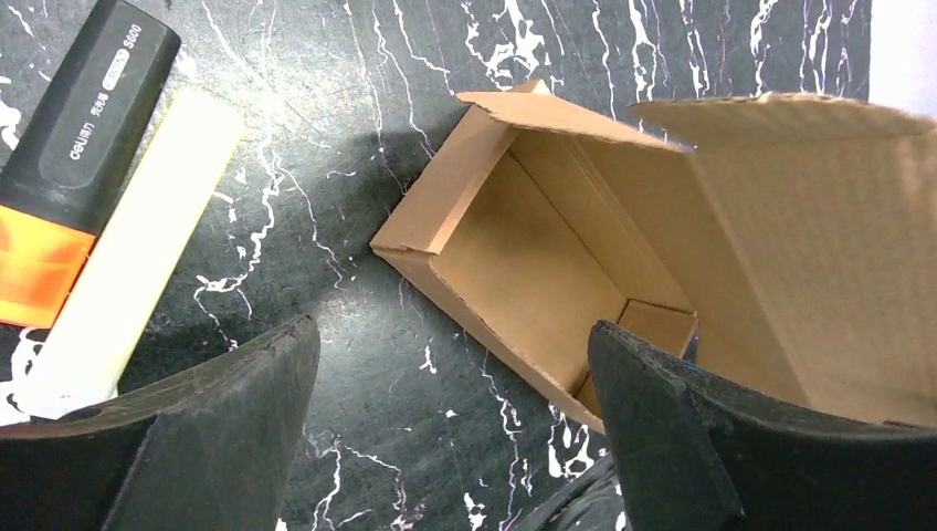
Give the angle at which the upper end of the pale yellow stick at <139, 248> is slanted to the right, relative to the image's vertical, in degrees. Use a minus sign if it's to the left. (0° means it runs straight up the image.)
27
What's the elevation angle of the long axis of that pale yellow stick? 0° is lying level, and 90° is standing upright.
2°.
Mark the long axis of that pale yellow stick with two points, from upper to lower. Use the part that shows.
<214, 99> and <52, 419>
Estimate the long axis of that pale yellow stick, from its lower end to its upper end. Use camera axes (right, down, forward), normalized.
(0.41, -0.91, 0.10)
